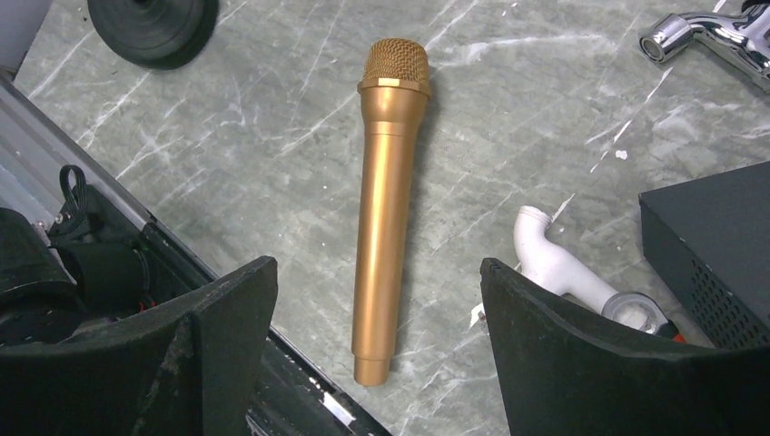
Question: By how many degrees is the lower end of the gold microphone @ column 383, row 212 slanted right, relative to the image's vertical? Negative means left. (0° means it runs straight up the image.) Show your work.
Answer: Ends: lower column 370, row 386; upper column 397, row 38
Result: -4

